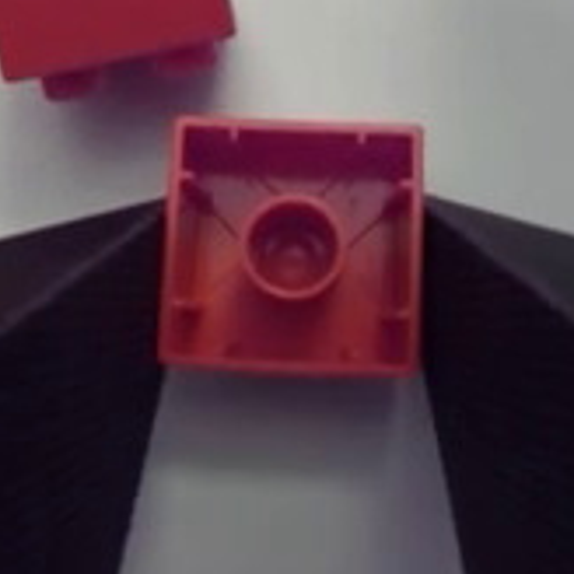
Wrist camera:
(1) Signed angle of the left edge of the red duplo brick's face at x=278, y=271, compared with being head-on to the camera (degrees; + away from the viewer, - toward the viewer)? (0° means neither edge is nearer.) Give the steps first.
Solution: Normal (right, down, forward): [0.00, 0.01, -1.00]
Result: 1
